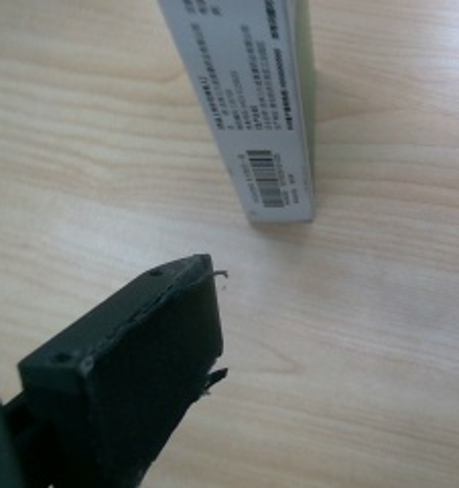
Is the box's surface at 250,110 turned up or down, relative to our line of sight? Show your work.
Normal (right, down, forward): [-0.08, 0.89, -0.45]
Result: down

